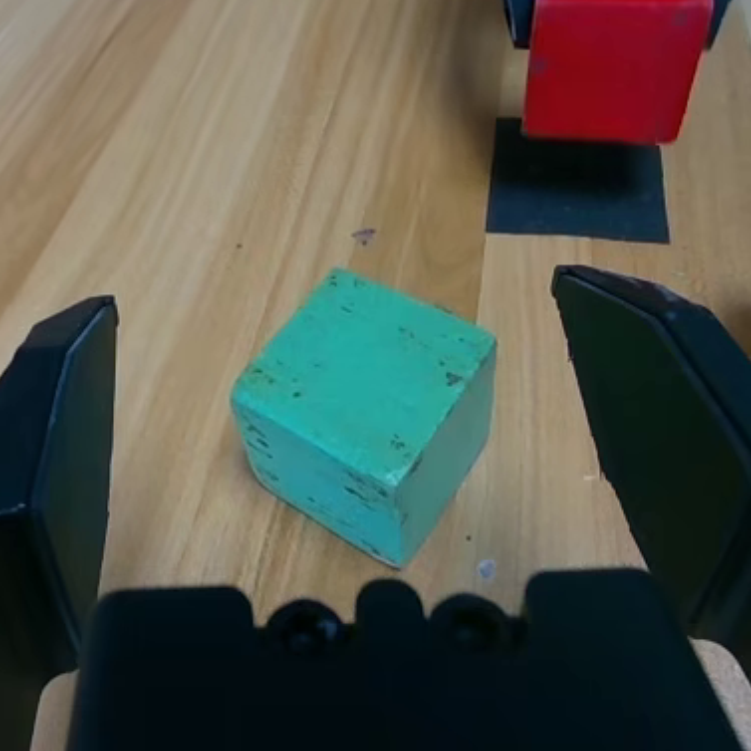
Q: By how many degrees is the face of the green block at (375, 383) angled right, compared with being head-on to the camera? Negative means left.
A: -2
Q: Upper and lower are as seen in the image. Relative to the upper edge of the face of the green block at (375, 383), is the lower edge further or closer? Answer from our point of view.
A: closer
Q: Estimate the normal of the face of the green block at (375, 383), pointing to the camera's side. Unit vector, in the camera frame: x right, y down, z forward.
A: x=-0.03, y=-0.59, z=-0.81
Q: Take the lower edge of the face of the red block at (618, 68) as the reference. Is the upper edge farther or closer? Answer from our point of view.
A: closer
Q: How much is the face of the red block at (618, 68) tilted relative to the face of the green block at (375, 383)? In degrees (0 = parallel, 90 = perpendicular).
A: 82 deg
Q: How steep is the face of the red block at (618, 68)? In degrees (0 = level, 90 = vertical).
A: 80 deg
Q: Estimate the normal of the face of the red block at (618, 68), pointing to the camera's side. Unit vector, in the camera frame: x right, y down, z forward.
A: x=-0.21, y=0.70, z=-0.68
